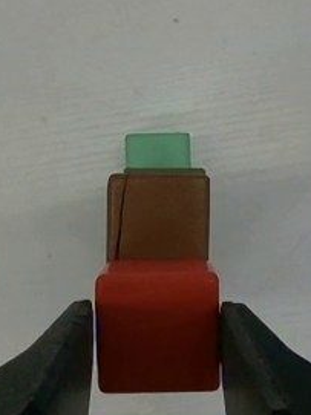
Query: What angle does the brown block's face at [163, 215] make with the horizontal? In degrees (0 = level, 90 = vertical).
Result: 10°
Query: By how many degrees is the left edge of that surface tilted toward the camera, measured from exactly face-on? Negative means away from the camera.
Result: 6
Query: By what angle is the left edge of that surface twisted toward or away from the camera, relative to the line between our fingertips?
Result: Toward by 6°
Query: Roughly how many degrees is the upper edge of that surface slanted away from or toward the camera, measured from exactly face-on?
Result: Away by 6°
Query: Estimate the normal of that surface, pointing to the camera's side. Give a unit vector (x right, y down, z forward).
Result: x=0.09, y=-0.12, z=-0.99
